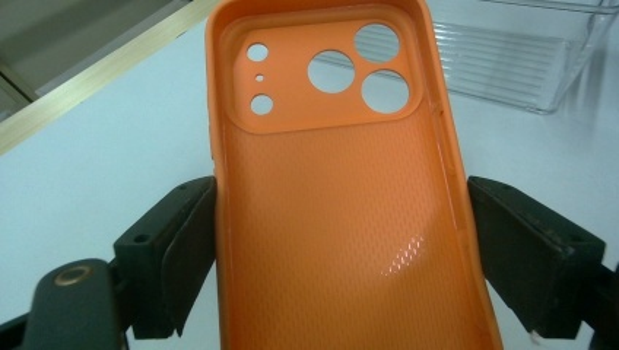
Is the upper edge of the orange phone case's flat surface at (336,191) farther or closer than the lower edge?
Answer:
Farther
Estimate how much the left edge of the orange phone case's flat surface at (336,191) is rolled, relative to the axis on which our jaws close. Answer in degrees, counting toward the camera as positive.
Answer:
-1
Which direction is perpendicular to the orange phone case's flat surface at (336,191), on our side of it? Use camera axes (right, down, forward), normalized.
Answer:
(-0.02, -0.21, -0.98)
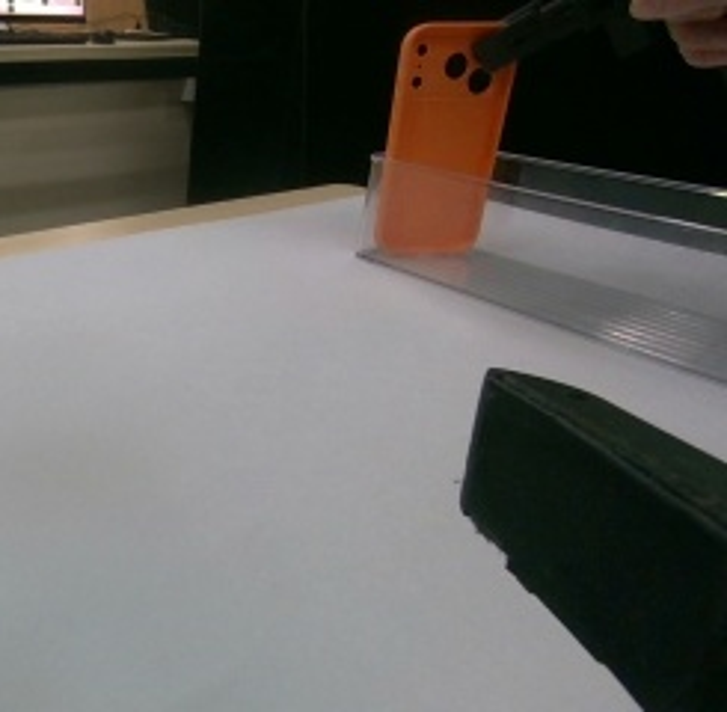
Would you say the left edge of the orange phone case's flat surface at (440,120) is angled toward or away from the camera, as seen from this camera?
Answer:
Toward
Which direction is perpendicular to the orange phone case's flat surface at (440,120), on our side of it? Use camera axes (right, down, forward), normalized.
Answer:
(0.27, 0.38, -0.89)
